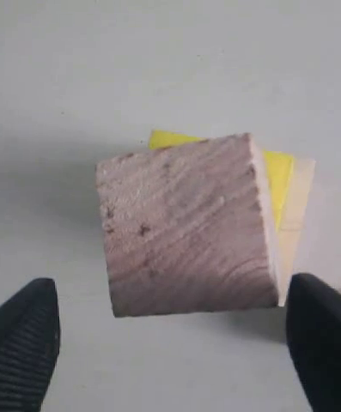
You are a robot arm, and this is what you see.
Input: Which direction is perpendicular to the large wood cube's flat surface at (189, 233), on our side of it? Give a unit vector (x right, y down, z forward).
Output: [-0.28, -0.04, -0.96]
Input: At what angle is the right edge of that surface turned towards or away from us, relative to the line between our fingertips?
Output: 18° towards us
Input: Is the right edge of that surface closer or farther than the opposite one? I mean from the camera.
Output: closer
